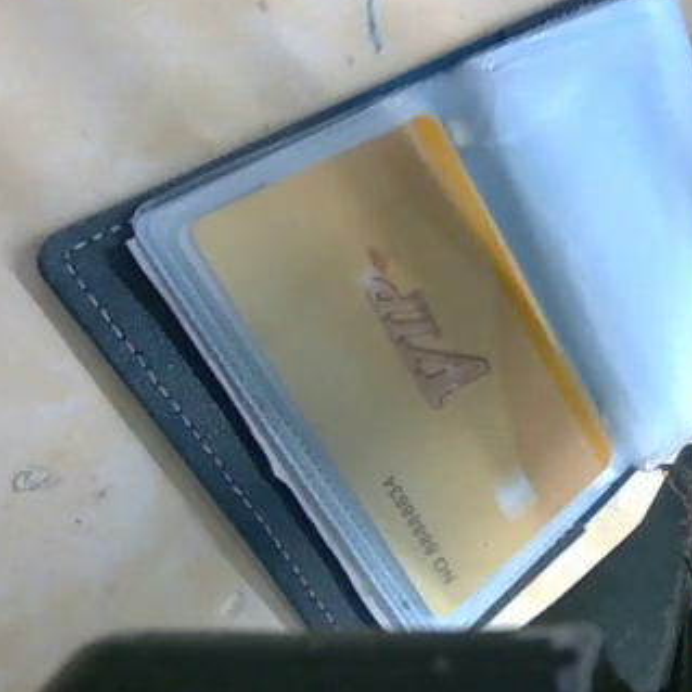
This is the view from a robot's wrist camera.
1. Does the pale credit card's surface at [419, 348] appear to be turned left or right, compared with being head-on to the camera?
right
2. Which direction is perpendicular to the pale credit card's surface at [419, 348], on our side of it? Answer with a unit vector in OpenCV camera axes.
(0.35, -0.09, -0.93)
